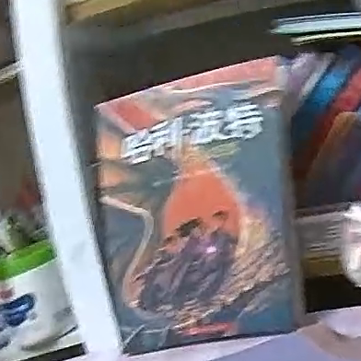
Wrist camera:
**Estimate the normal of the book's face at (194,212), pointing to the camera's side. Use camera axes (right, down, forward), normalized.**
(-0.46, -0.04, -0.89)

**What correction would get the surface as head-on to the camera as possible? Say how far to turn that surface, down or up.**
0°

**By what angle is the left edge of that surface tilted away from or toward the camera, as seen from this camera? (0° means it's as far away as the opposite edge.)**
Away by 26°

